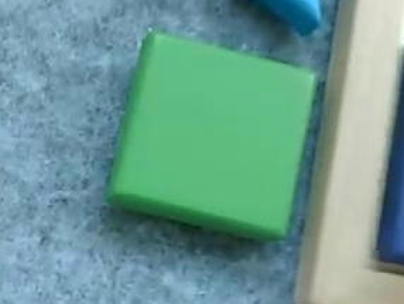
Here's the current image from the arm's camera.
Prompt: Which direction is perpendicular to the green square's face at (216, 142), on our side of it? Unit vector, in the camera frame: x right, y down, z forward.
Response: x=0.32, y=-0.25, z=-0.91

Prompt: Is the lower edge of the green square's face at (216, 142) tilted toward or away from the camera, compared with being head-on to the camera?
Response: Toward.

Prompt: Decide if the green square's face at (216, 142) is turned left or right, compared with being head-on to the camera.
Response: Right.

